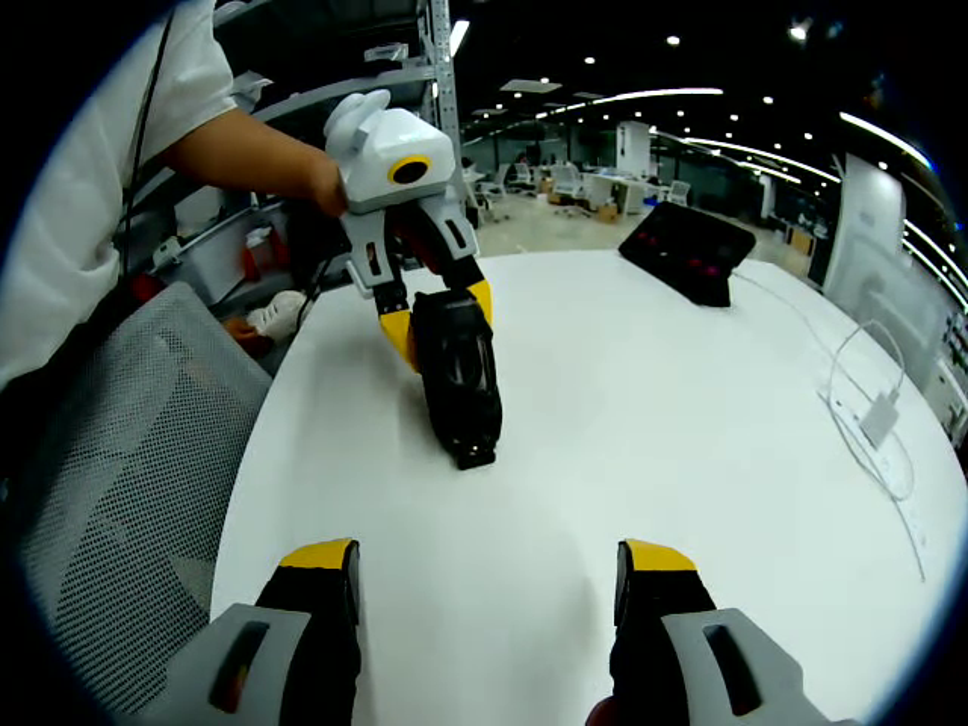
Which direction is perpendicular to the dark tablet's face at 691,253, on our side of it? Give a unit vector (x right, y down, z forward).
(-0.83, -0.29, -0.47)

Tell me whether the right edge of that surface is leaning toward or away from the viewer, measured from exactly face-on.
Toward.

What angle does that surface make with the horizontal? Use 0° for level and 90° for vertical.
56 degrees.

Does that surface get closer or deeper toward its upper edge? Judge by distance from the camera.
Deeper.

